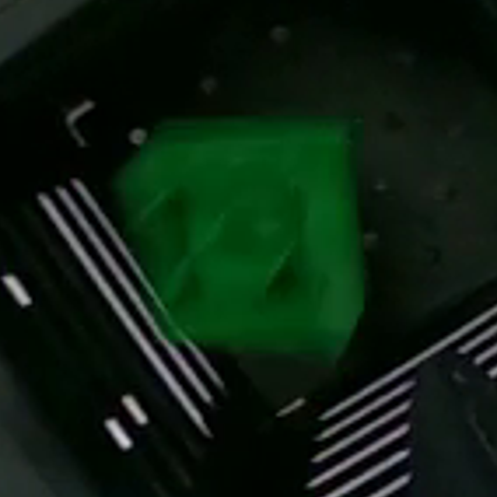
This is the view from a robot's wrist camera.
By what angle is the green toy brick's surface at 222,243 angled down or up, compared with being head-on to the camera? Down by 2°
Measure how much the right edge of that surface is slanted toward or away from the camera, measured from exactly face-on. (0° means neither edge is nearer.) Toward by 9°
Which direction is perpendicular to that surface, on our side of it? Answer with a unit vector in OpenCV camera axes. [-0.13, 0.04, -0.99]
